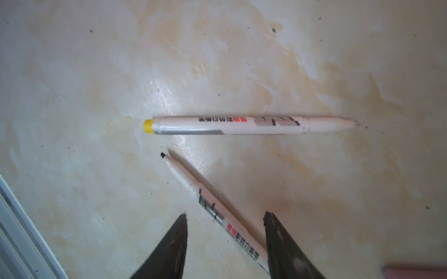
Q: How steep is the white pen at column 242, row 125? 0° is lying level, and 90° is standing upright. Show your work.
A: Ends: left column 143, row 127; right column 358, row 124
Axis, right to left (right, down, forward): x=-0.99, y=0.00, z=0.15
Up: x=-0.16, y=0.23, z=-0.96
Result: 1 degree
